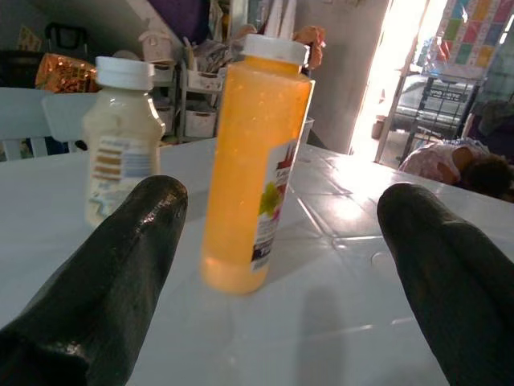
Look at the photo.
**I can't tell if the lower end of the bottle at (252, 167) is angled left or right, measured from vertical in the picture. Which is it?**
left

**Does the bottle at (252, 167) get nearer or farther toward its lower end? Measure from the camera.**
farther

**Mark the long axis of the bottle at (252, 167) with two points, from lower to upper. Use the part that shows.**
(225, 292) and (279, 37)

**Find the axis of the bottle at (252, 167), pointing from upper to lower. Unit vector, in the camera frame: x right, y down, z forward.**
[-0.21, 0.92, 0.34]

